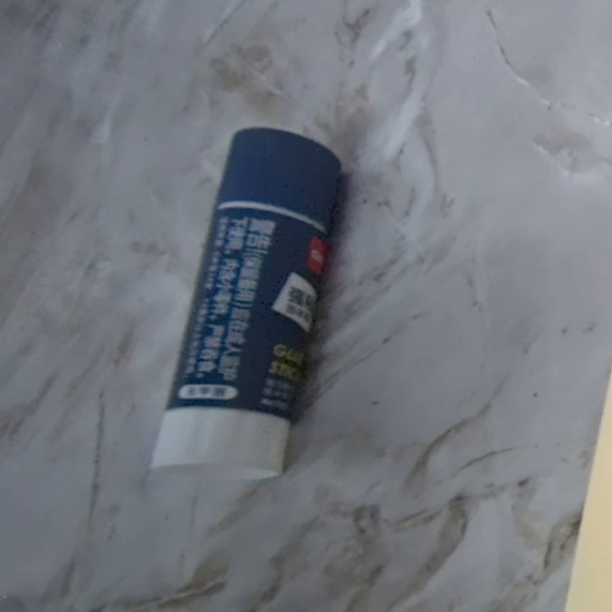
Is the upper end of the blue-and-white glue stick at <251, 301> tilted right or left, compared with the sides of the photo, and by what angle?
12° right.

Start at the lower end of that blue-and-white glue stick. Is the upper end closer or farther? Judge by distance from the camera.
Farther.

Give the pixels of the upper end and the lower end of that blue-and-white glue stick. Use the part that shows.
<289, 132> and <213, 477>

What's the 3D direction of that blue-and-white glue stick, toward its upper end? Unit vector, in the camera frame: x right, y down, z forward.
(0.16, -0.93, 0.32)

